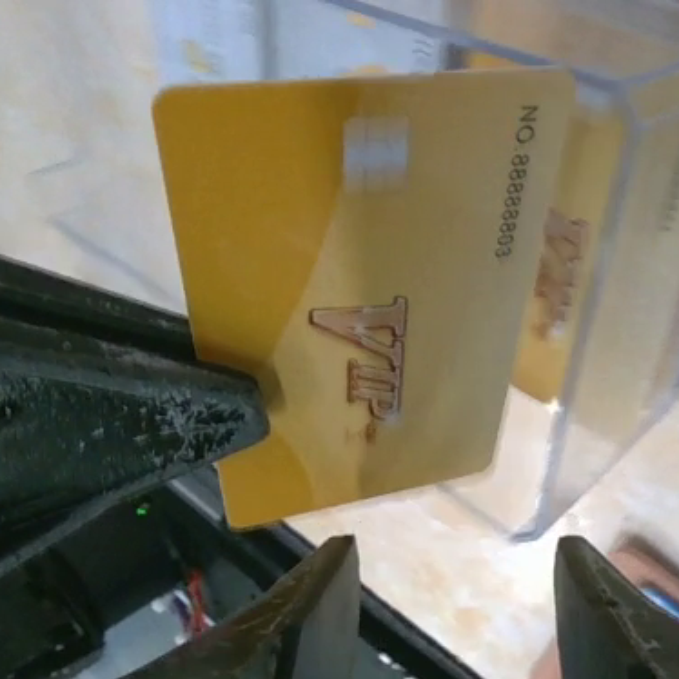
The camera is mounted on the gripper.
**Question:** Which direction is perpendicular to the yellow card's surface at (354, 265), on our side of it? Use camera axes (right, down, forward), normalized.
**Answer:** x=0.27, y=0.59, z=-0.76

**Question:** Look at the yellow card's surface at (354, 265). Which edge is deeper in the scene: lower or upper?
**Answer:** Lower

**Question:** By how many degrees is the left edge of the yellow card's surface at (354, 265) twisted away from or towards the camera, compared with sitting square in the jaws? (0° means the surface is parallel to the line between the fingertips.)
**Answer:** 23° towards

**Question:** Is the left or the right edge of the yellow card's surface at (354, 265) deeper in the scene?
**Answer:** Right

